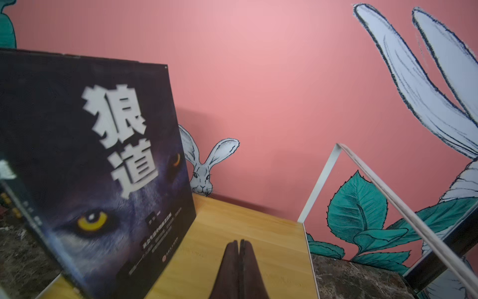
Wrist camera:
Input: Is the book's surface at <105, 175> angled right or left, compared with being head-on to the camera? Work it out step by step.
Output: Normal (right, down, forward): (0.96, 0.00, -0.28)
Result: right
